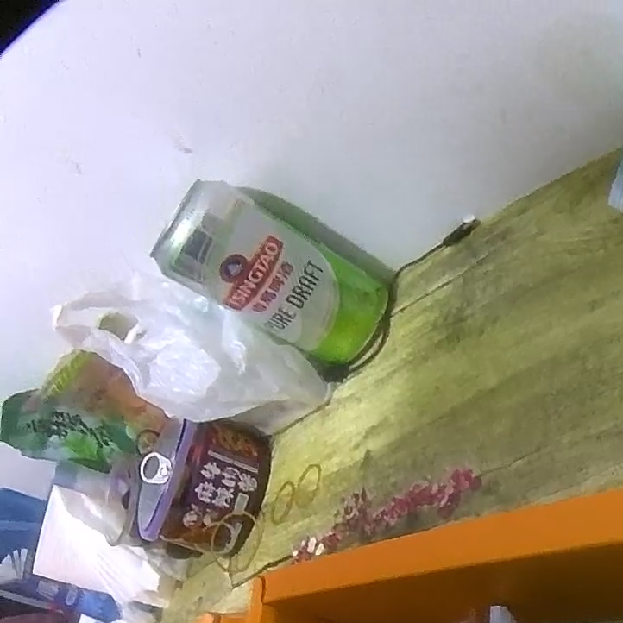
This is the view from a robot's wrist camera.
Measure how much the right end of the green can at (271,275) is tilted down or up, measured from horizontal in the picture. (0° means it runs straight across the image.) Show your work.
Ends: right (369,344); left (176,208)
Result: 35 degrees down
